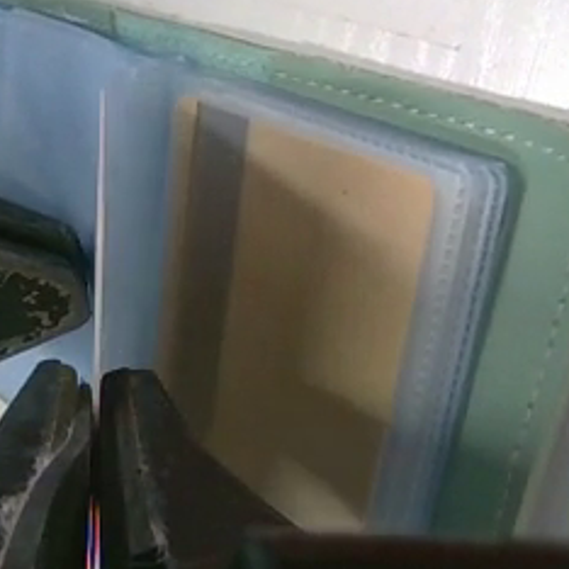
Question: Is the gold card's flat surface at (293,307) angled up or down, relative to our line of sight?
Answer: Down.

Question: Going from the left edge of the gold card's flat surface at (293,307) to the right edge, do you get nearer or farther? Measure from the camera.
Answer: Nearer.

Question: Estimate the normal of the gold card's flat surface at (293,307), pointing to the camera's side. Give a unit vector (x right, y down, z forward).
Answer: (-0.71, 0.19, -0.68)

